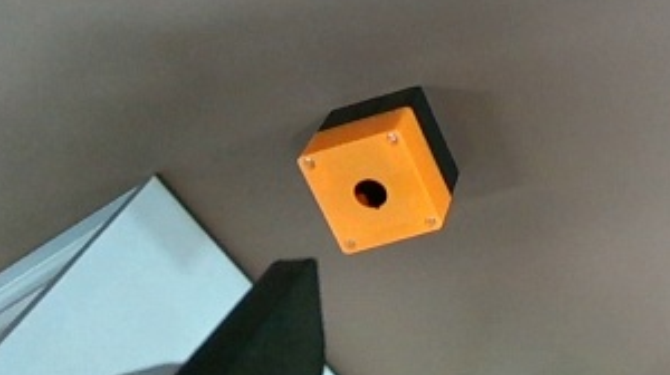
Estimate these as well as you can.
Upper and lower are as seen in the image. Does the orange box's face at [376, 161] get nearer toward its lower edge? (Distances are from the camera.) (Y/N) N
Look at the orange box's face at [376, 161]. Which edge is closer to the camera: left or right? Right.
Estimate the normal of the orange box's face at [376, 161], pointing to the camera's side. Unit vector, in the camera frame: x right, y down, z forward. x=-0.29, y=0.53, z=-0.80
